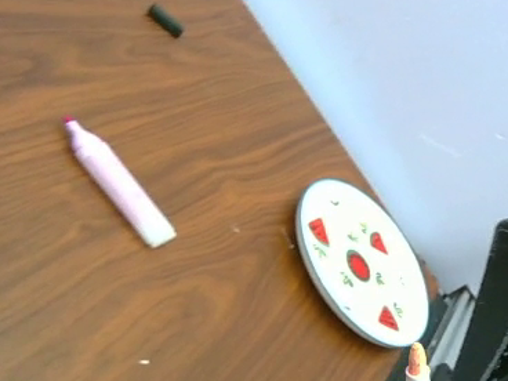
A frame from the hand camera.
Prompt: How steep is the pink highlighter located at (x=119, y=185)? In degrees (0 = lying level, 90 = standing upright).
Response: 1°.

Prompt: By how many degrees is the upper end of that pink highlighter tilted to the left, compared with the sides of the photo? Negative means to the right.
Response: 38

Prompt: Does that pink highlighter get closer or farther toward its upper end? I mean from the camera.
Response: Farther.

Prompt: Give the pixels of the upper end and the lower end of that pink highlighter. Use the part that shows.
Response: (x=68, y=119) and (x=164, y=244)

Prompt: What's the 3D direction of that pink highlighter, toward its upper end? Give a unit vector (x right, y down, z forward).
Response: [-0.55, -0.83, 0.14]

